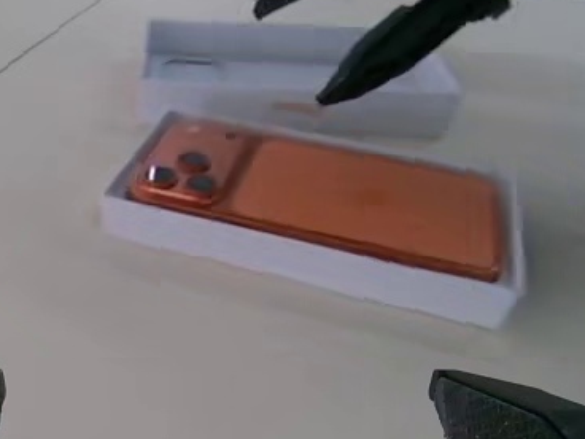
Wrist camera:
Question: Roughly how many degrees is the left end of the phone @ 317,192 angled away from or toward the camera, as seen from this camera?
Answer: away from the camera by 5°

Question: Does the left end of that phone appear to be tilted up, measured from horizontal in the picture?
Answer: yes

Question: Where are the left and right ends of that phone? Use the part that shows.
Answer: 138,148 and 512,241

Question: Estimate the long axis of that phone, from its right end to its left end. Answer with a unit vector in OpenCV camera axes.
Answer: x=-0.96, y=-0.27, z=0.10

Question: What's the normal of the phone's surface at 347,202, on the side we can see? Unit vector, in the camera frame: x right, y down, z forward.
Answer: x=0.16, y=-0.81, z=-0.56

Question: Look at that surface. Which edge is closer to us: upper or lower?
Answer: the lower edge

